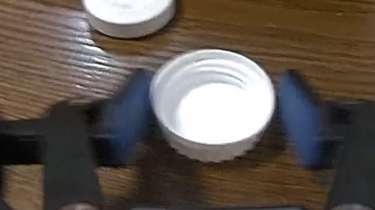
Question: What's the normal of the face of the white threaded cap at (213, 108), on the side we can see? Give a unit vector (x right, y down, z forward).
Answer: [-0.04, -0.30, -0.95]

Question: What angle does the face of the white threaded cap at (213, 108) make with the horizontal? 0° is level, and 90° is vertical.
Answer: 20°.

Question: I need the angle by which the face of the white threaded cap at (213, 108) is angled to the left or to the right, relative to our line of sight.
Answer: 0°.

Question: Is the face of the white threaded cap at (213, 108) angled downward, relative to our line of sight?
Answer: No.

